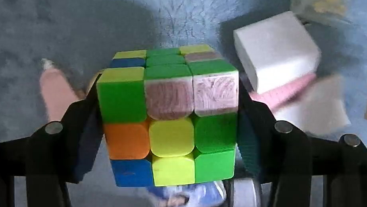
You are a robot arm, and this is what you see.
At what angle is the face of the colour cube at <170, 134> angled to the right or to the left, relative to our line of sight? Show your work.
Normal (right, down, forward): [0.08, 0.38, -0.92]
Result: To the right by 2°.
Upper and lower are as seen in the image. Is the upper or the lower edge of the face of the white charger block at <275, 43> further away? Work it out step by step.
Normal (right, down, forward): [-0.18, -0.44, -0.88]
Result: The upper edge.
